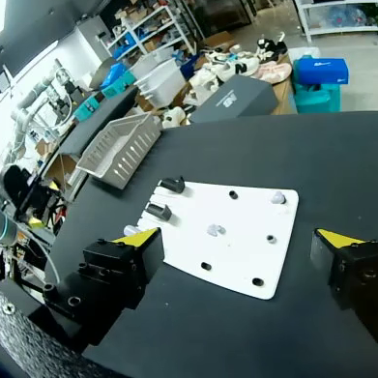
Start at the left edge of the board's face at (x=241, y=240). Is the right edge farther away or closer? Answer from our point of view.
Closer
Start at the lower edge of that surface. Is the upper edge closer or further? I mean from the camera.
Further
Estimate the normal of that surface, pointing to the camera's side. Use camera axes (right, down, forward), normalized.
[-0.55, -0.53, -0.65]
